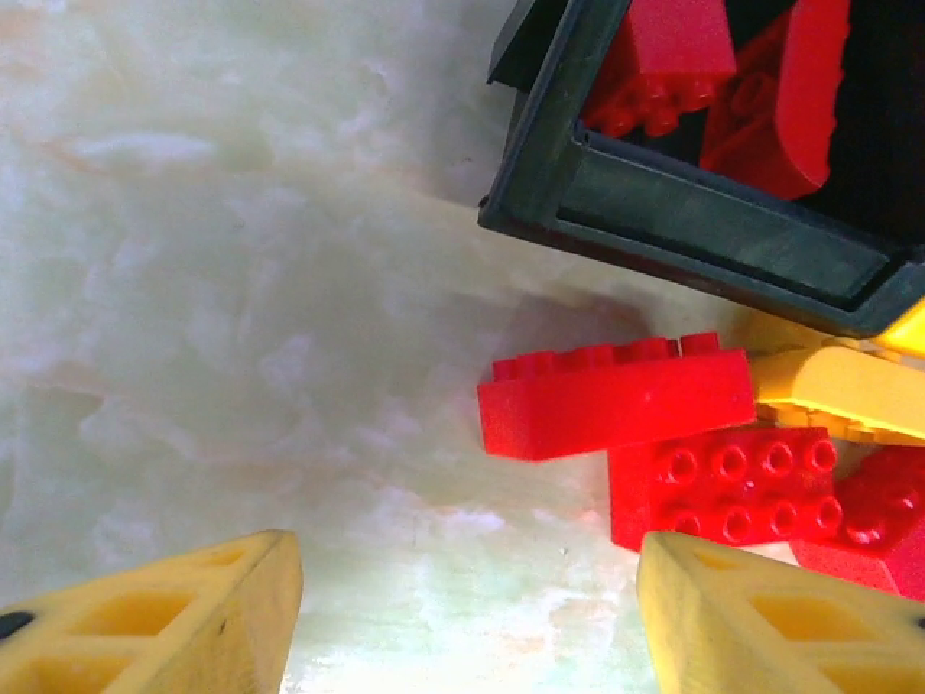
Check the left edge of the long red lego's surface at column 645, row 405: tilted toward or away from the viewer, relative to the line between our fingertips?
toward
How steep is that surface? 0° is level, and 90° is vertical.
3 degrees
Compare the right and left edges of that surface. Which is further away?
right
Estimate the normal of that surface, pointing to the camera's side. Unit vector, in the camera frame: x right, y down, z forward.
(0.24, -0.09, -0.97)
